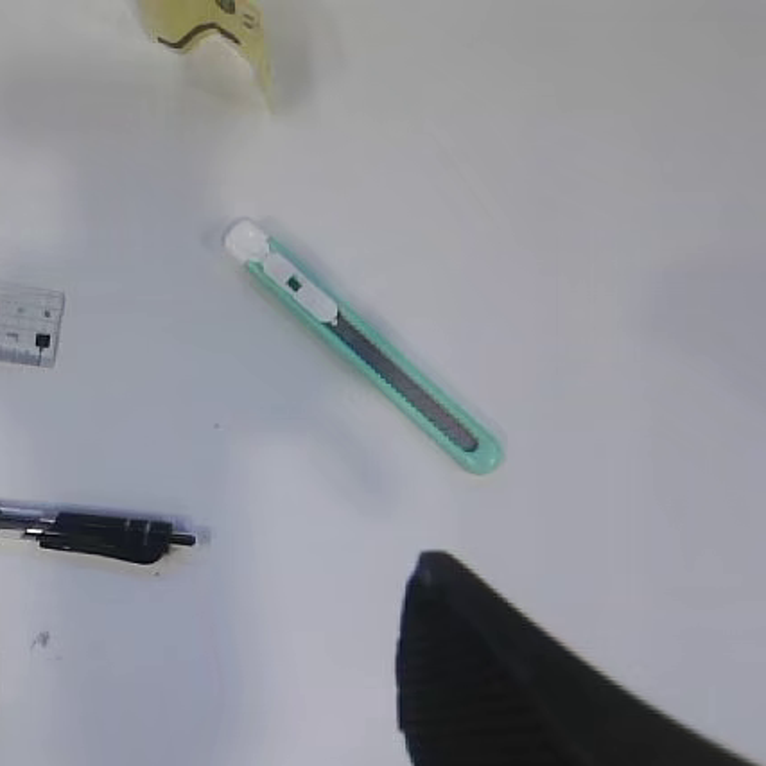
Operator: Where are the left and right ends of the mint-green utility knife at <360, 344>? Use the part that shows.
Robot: <232, 226> and <495, 467>
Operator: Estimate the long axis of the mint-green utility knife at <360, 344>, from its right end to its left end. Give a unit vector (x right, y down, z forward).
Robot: x=-0.73, y=-0.68, z=-0.06
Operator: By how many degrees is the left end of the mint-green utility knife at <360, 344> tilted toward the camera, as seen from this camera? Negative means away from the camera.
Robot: 1
